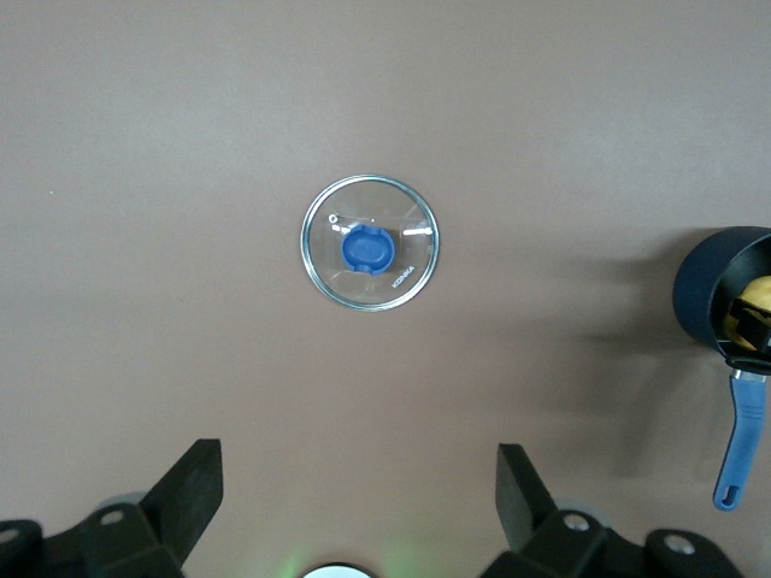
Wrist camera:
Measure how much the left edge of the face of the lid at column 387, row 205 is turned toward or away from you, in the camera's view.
away by 1°
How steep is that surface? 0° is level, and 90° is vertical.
0°
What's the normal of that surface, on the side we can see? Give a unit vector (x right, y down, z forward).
x=-0.03, y=0.20, z=-0.98
